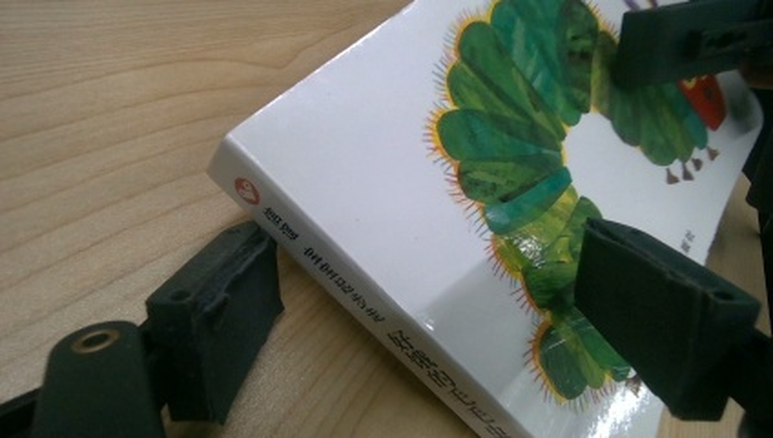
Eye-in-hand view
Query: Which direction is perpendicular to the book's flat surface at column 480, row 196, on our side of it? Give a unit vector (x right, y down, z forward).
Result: x=0.44, y=-0.22, z=-0.87
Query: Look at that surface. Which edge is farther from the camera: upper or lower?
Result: upper
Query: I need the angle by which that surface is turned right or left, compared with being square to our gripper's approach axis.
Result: right by 30°
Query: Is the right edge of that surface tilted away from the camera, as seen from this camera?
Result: yes
